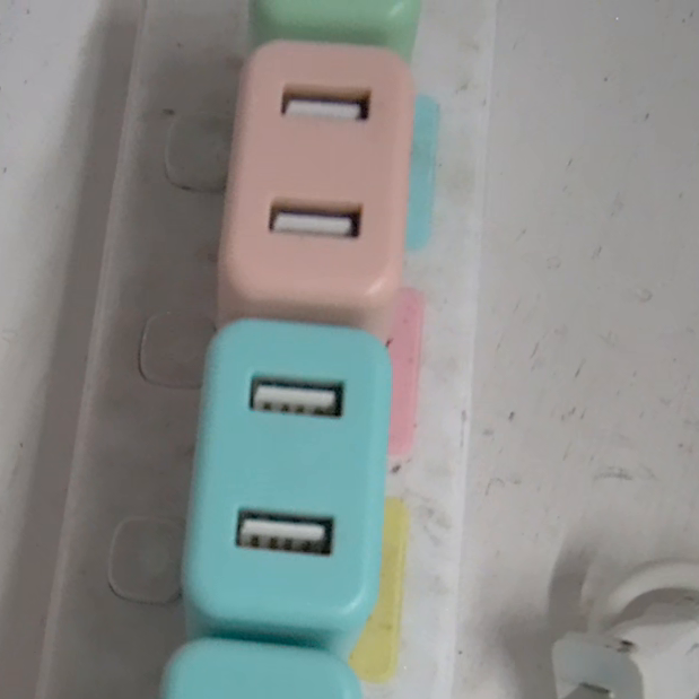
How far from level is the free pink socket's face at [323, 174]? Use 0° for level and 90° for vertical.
3°
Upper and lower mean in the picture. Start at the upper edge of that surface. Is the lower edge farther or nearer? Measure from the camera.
Nearer
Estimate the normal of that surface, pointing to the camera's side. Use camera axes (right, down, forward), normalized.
[0.18, -0.53, -0.83]
